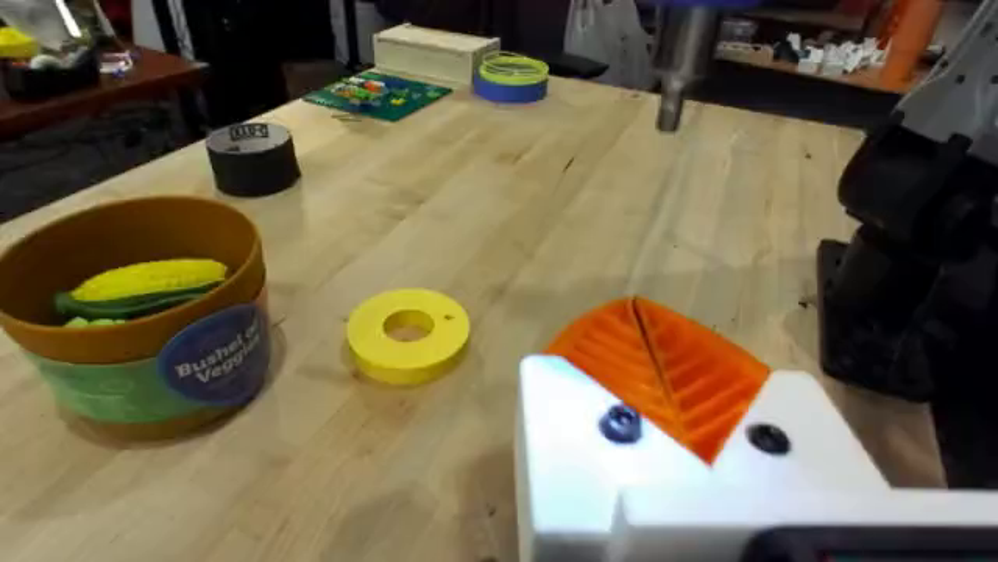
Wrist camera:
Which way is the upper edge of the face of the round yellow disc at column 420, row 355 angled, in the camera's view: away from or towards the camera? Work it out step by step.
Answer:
Normal (right, down, forward): x=0.05, y=-0.81, z=-0.59
Result: Away from the camera
